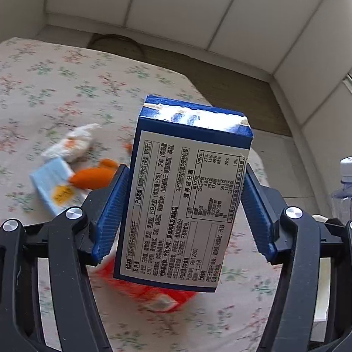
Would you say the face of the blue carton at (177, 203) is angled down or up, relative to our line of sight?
Down

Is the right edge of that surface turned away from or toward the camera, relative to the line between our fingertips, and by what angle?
Away by 5 degrees

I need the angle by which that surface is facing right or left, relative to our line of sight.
Right by 4 degrees

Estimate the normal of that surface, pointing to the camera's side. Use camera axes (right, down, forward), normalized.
x=0.06, y=0.16, z=-0.99

